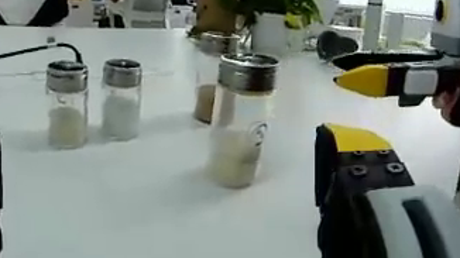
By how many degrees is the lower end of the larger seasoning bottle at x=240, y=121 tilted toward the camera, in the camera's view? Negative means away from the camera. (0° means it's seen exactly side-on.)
-23

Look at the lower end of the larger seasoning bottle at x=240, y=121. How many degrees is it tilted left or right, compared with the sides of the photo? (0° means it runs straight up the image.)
7 deg left

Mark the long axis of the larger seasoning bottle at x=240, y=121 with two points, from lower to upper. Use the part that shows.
x=231, y=187 and x=247, y=54

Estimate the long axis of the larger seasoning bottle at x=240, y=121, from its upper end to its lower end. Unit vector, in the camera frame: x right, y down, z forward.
[-0.09, 0.91, 0.40]

